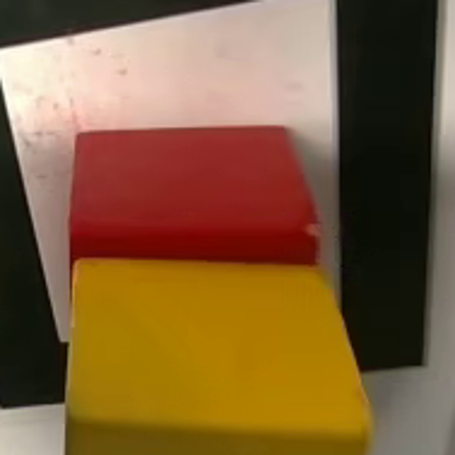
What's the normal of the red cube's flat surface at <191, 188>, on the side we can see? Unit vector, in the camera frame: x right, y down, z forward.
(0.05, -0.87, -0.50)
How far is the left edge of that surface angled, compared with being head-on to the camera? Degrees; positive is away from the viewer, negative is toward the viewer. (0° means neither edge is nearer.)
-3
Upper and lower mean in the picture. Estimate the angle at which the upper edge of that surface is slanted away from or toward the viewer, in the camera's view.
away from the viewer by 62 deg
